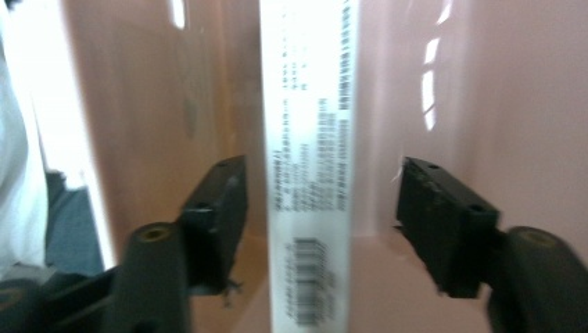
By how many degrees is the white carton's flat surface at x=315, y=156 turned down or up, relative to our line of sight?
15° down
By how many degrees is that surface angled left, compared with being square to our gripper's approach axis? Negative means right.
2
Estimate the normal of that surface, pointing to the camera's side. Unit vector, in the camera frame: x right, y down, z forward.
x=-0.02, y=0.29, z=-0.96
